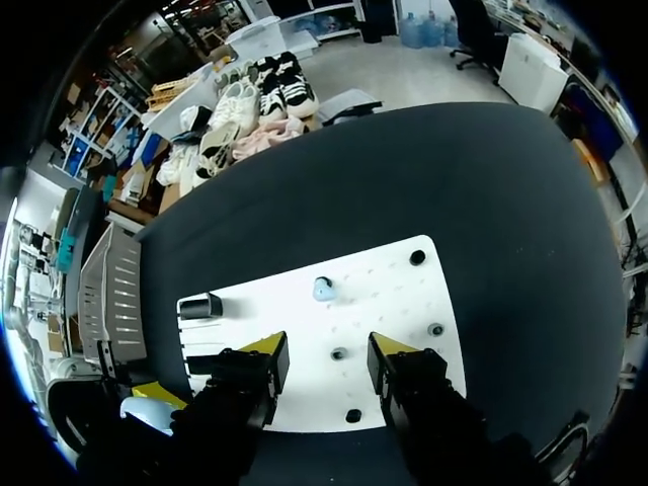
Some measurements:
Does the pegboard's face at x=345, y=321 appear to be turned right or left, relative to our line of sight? Left.
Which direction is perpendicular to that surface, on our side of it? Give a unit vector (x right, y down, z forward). [-0.26, -0.29, -0.92]
